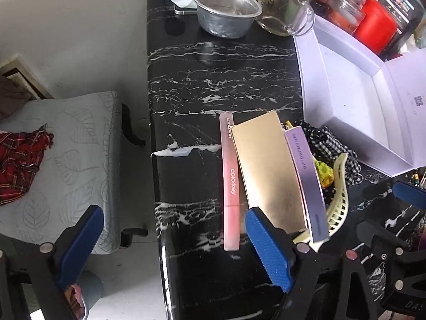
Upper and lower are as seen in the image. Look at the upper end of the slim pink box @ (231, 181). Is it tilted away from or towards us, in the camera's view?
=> Away.
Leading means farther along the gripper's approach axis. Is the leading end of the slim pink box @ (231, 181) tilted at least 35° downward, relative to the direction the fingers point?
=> No.
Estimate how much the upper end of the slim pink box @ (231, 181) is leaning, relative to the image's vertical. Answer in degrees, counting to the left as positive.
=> 3
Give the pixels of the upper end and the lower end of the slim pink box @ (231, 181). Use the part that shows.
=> (225, 112) and (232, 250)
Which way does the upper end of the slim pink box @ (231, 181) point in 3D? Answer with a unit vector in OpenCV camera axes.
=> [-0.04, -0.95, 0.29]
